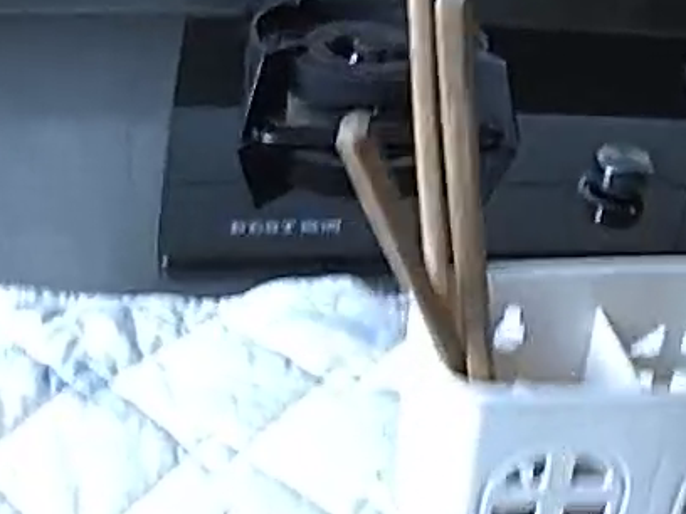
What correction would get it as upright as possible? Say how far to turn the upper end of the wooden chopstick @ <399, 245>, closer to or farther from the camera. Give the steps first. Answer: Ends: upper <341, 115>; lower <460, 373>
Axis, lower to upper (right, down, forward): (-0.32, -0.59, -0.74)
Up: (0.05, -0.84, -0.53)
Result: turn it 22 degrees farther from the camera
